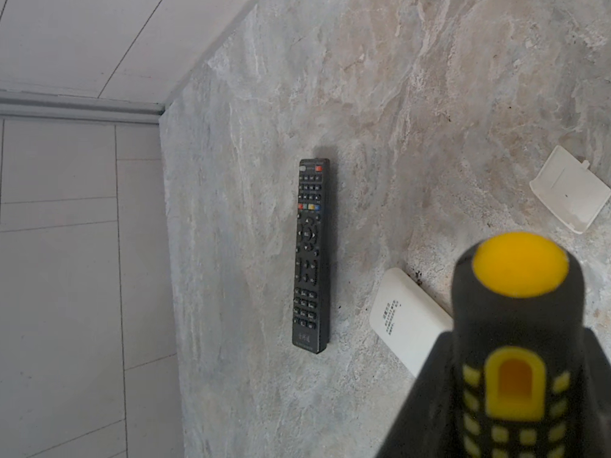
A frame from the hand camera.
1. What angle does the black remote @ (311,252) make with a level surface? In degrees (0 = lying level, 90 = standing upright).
0 deg
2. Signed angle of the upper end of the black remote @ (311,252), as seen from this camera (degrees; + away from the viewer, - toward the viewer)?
-8
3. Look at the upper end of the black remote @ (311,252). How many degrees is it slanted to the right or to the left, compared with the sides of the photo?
1 deg to the right
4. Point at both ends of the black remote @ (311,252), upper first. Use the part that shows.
(312,158) and (309,355)
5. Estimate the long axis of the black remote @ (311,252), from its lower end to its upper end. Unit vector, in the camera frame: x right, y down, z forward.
x=-0.03, y=-1.00, z=-0.09
